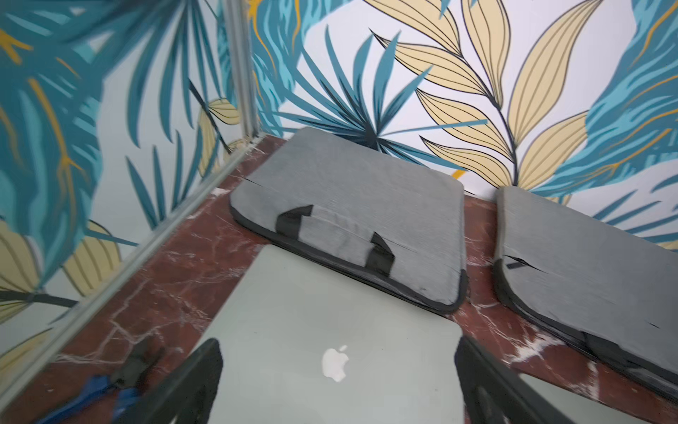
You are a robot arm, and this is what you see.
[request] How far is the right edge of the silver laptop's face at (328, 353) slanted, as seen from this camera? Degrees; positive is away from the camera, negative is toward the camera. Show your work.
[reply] Normal (right, down, forward): [0.14, -0.69, -0.71]
Result: 7
